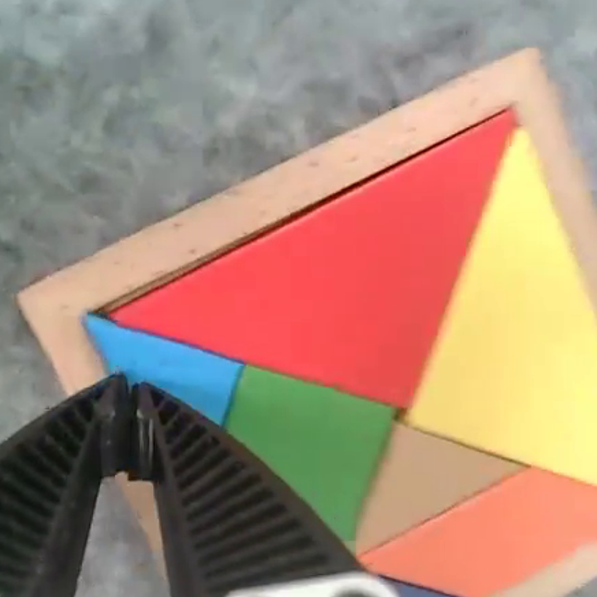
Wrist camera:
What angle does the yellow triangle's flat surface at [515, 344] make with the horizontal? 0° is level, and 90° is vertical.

2°.

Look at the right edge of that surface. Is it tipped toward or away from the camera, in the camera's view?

Away.

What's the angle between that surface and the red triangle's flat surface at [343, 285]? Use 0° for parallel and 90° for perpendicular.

1°.

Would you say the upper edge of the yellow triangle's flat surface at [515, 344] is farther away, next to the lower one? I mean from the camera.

No.

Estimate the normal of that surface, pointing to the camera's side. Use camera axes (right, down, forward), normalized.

[0.33, 0.14, -0.93]

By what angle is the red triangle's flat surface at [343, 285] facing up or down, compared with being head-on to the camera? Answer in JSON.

{"direction": "down", "degrees": 7}

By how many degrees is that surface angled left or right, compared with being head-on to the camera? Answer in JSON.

{"direction": "right", "degrees": 23}

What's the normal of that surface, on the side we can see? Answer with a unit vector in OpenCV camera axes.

[0.33, 0.13, -0.94]

